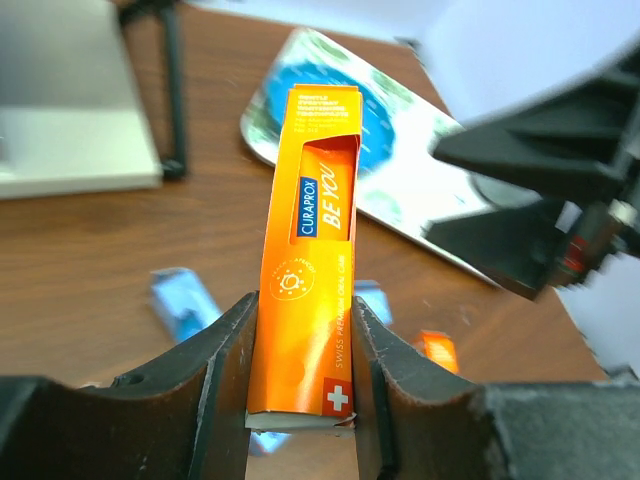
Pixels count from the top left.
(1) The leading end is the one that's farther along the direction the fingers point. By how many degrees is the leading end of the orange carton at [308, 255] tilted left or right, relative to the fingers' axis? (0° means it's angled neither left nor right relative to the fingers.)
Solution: 2 degrees right.
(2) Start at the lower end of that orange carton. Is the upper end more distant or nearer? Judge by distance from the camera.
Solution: More distant.
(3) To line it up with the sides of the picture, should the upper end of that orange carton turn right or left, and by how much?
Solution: Turn it 3 degrees left.
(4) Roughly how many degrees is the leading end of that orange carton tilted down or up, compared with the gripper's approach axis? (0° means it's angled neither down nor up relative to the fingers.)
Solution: 8 degrees up.
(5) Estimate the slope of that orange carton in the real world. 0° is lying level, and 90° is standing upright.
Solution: 3 degrees.
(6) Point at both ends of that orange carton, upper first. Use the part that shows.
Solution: [318, 83] and [298, 432]
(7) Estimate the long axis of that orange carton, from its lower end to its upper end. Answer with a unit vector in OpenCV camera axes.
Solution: x=0.03, y=-0.82, z=0.57
